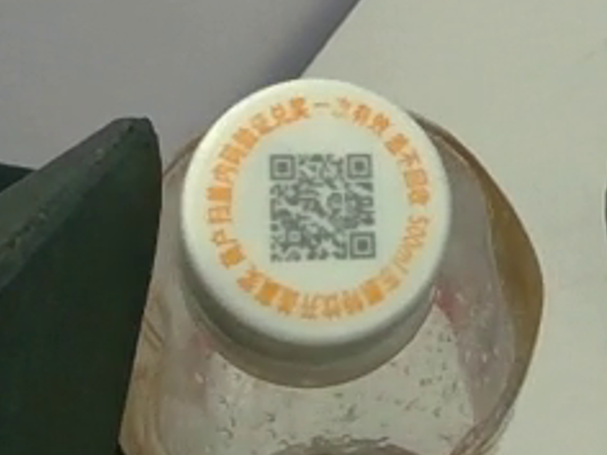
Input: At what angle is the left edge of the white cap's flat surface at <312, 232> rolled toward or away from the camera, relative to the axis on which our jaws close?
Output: Toward by 9°
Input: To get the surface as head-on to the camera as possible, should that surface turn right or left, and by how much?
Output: Turn it left by 5°
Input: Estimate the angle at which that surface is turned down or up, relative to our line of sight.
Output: Up by 20°
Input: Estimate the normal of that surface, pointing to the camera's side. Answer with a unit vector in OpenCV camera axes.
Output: (0.08, -0.34, -0.94)
